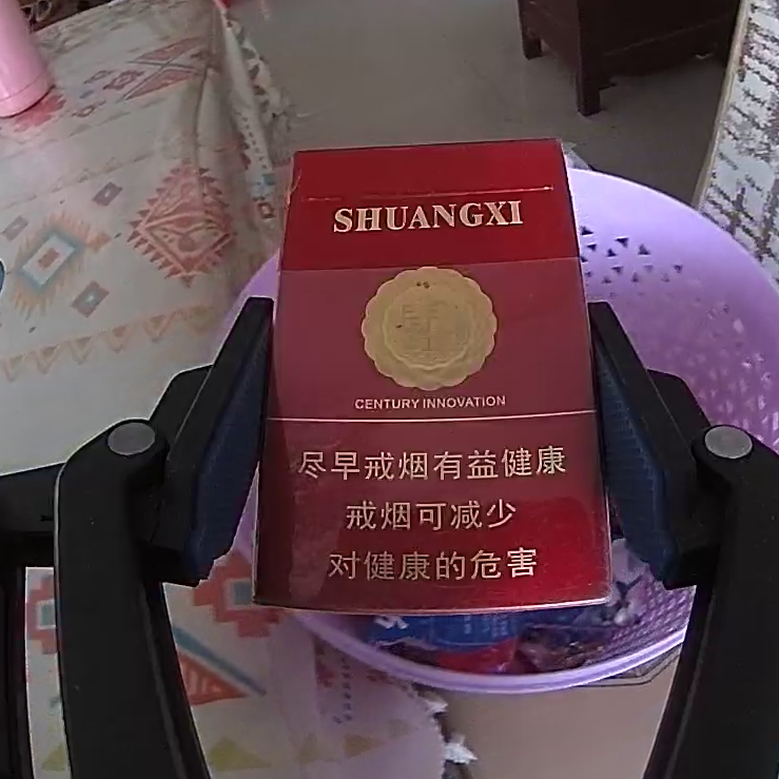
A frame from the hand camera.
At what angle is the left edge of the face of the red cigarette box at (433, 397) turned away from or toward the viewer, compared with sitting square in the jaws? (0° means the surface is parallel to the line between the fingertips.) 4° away.
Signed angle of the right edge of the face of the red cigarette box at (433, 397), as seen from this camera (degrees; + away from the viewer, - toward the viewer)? -3
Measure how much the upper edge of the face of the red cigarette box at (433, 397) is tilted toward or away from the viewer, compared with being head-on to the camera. 14° away.
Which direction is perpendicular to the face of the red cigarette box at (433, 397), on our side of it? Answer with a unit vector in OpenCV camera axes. [-0.12, -0.25, -0.96]
